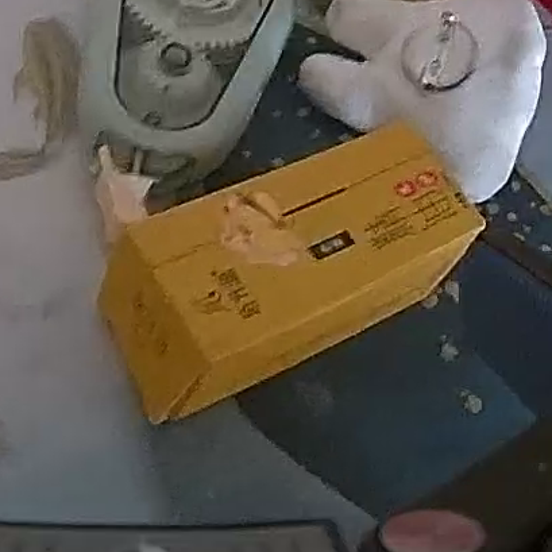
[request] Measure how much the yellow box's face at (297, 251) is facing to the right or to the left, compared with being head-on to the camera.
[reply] Right by 21 degrees.
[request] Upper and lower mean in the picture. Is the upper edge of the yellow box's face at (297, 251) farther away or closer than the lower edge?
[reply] Farther away.
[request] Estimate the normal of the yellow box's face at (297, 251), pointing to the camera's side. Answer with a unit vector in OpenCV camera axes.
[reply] [0.30, -0.45, -0.84]
